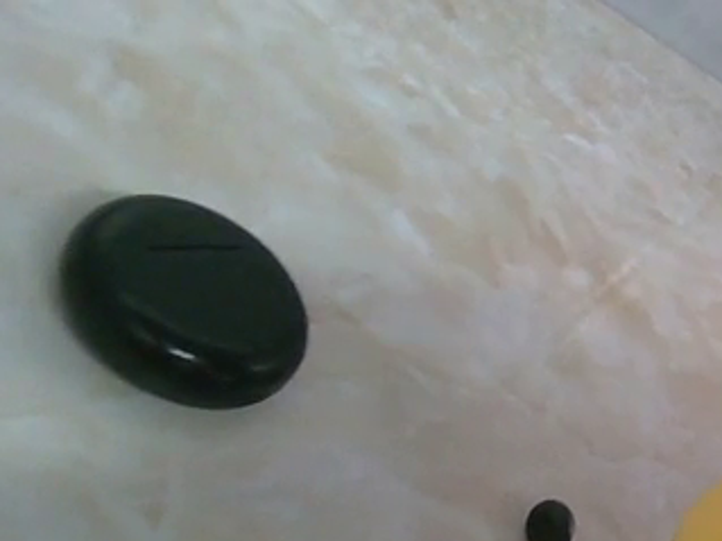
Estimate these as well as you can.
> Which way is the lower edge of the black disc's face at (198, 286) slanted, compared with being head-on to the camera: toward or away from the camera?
Toward.
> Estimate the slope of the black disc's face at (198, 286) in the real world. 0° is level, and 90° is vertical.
1°.
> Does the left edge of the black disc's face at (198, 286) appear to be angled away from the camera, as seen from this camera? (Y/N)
N
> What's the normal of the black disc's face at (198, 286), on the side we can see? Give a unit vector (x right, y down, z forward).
(0.53, -0.58, -0.62)
